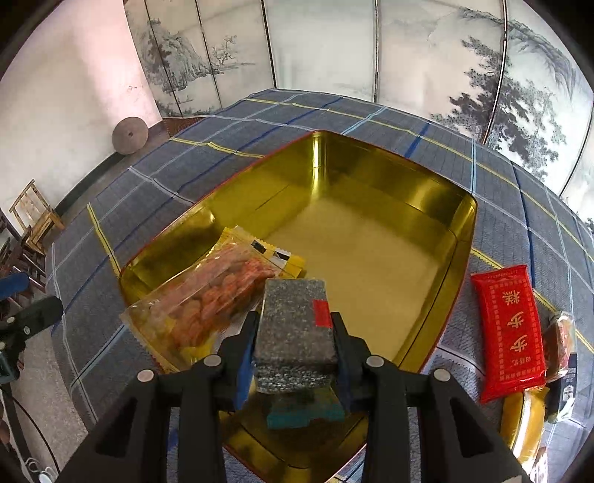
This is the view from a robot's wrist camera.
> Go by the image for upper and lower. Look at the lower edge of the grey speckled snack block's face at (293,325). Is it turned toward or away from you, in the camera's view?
toward me
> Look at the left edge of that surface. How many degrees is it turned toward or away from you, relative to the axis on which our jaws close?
0 degrees
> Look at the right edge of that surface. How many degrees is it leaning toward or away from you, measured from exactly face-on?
away from me by 1 degree
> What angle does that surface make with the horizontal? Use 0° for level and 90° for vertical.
12 degrees
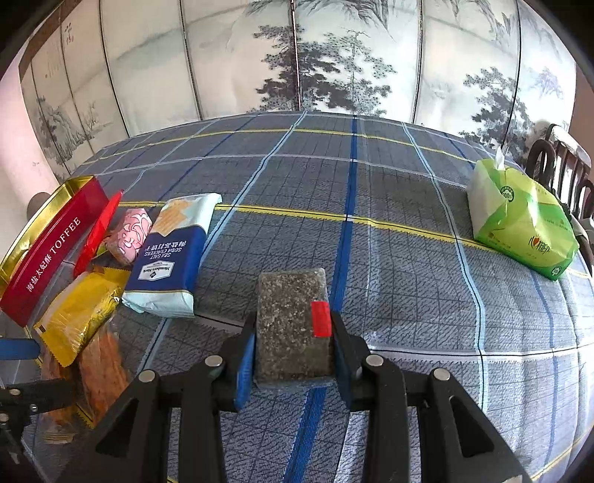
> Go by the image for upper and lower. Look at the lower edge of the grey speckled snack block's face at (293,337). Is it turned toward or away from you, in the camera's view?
toward me
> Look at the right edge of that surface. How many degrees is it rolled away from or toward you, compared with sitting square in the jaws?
0 degrees
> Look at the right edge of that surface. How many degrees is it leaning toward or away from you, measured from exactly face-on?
away from me by 1 degree
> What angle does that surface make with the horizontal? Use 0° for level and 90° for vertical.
7 degrees
